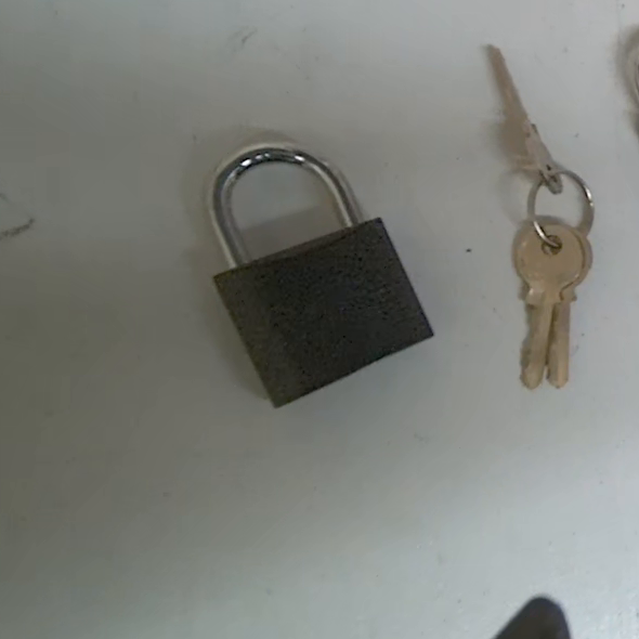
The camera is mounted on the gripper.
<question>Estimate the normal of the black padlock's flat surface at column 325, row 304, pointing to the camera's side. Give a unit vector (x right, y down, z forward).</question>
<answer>(0.05, -0.08, -1.00)</answer>
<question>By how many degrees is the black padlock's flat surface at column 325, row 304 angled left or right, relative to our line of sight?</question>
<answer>Right by 3 deg.</answer>
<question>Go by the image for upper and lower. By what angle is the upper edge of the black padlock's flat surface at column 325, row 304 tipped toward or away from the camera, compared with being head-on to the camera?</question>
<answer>Away from the camera by 5 deg.</answer>
